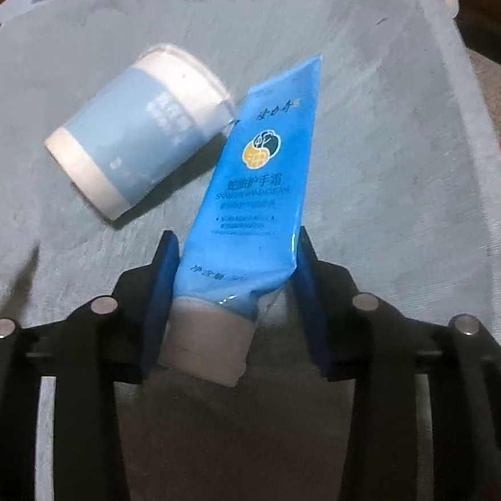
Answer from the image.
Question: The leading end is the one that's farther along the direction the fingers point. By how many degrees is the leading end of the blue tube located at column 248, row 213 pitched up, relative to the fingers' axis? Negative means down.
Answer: 39

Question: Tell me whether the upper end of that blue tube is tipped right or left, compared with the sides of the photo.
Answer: right

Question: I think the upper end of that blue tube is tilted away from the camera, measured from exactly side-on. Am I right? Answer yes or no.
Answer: yes

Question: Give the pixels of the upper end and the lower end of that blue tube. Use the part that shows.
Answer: column 298, row 48 and column 194, row 375

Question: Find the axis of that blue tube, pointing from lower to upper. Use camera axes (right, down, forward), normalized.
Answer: (0.27, -0.90, 0.33)

